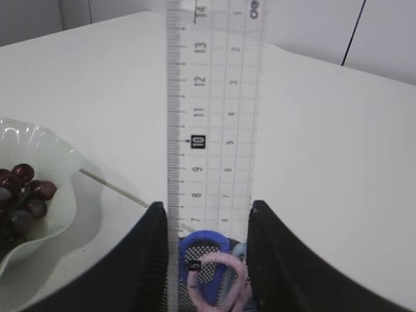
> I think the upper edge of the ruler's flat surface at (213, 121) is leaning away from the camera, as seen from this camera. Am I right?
No
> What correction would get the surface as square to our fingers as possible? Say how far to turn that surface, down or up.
Turn it 10 deg down
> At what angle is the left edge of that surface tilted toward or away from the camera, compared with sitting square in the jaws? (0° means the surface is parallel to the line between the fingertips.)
2 deg toward
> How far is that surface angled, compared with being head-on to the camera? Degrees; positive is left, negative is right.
-4
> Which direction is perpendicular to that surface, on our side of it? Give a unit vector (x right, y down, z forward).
x=0.05, y=0.29, z=-0.96
